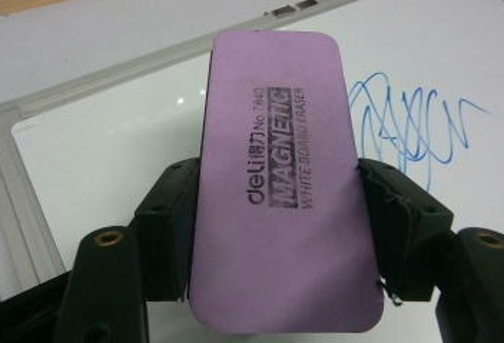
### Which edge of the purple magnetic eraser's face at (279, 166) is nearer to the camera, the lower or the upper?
lower

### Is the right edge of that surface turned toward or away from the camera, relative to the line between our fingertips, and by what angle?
away by 2°

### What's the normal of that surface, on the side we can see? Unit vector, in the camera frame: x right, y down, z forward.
[0.04, -0.43, -0.90]

